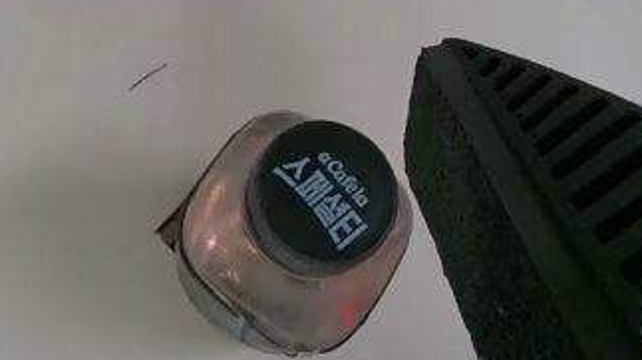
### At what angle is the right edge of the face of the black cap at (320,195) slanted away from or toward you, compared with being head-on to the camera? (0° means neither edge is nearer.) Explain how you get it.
Normal (right, down, forward): (0.19, -0.24, -0.95)
Result: 11° away from me

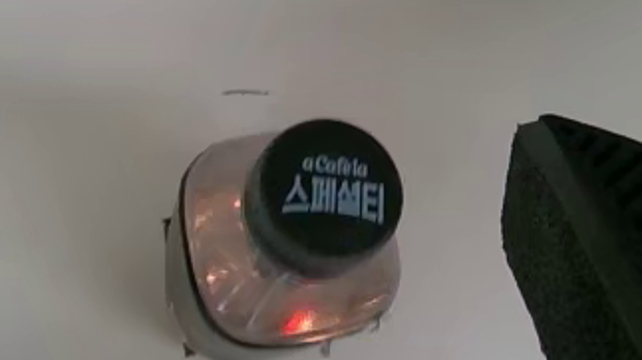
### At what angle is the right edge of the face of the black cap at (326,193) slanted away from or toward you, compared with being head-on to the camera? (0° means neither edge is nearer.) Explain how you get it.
Normal (right, down, forward): (0.27, -0.31, -0.91)
Result: 17° away from me

